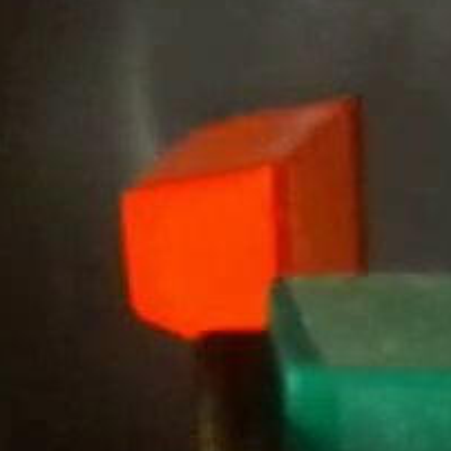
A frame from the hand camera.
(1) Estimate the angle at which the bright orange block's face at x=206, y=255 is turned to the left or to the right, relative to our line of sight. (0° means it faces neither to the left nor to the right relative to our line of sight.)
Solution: 28° left
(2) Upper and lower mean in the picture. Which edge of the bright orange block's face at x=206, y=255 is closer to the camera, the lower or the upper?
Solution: Upper
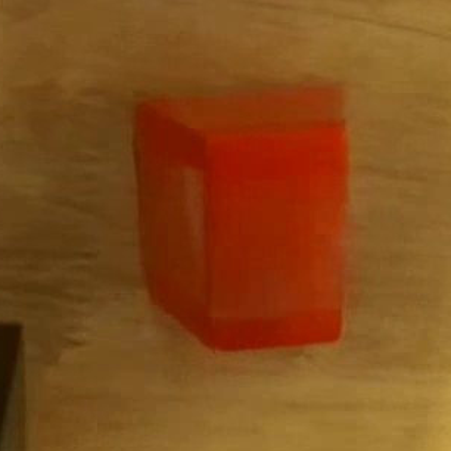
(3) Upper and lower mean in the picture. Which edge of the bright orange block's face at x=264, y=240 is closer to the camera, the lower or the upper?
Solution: Upper
